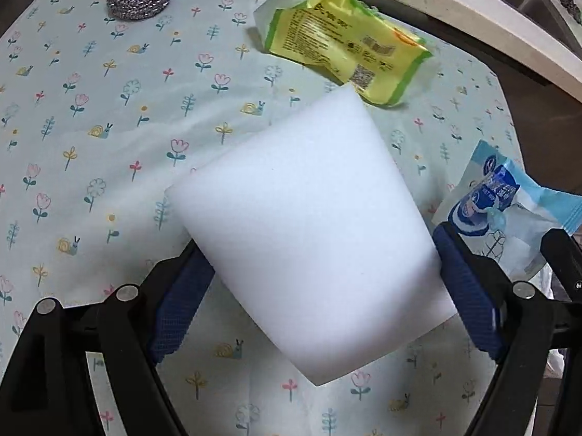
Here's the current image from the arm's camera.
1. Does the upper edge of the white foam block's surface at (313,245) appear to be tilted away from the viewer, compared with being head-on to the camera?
no
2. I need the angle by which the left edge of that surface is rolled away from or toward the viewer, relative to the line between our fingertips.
toward the viewer by 8 deg
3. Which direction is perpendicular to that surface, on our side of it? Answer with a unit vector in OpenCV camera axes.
[0.05, 0.28, -0.96]
